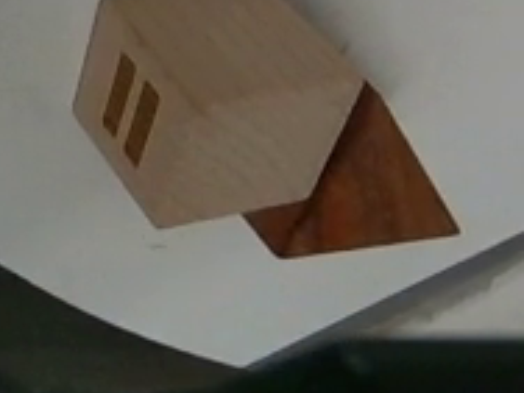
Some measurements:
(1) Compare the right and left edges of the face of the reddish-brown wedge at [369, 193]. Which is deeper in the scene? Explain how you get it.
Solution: Normal (right, down, forward): [0.52, 0.70, -0.49]
Result: Right.
